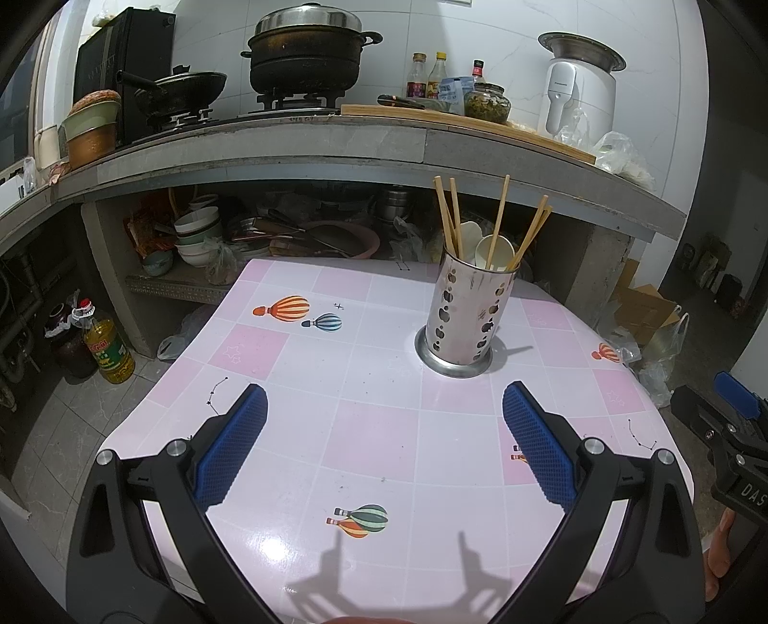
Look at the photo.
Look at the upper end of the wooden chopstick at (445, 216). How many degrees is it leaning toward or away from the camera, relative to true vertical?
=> 7 deg away
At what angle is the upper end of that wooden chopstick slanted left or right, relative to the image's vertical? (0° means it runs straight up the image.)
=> 11 deg left
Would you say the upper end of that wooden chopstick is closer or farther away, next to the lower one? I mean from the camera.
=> closer
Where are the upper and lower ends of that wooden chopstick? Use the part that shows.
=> (437, 176) and (452, 256)
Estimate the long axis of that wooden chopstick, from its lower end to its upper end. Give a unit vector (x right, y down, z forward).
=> [-0.23, -0.88, -0.42]
